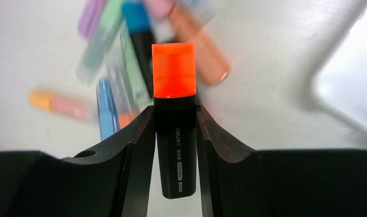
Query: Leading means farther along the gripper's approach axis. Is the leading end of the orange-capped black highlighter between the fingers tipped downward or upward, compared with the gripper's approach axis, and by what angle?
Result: 50° up
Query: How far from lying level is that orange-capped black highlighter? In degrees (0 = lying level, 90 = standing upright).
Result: 8°
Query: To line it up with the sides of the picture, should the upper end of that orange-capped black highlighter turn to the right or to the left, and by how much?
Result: Turn it 2° right
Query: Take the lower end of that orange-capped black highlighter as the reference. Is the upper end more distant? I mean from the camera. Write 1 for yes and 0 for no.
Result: 0
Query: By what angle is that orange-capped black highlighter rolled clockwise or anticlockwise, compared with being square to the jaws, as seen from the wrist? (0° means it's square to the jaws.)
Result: 1° anticlockwise
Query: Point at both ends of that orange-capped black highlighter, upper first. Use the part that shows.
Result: (172, 43) and (178, 198)
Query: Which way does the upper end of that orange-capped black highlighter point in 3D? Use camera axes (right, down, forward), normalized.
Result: (-0.03, -0.96, -0.29)
